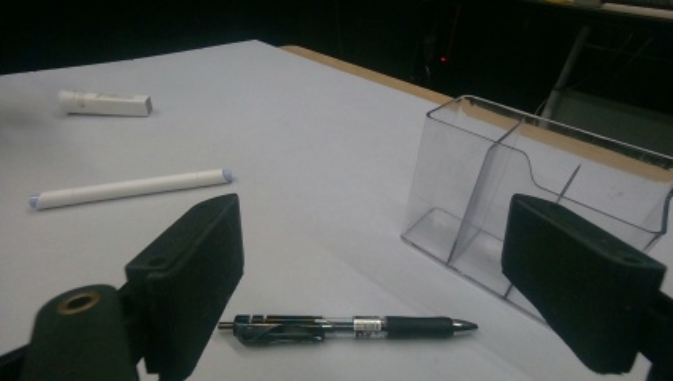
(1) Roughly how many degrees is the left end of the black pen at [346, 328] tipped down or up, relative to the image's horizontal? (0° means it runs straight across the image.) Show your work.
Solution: Ends: left [217, 330]; right [477, 325]
Result: Down by 1°.
